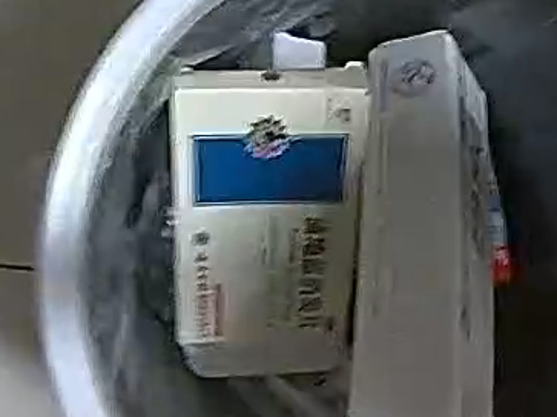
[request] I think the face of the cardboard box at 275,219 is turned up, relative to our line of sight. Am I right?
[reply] Nope.
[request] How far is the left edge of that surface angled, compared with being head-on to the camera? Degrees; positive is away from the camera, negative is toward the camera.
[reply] -5
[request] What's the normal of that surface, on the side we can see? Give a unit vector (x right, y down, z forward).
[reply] [0.10, 0.13, -0.99]
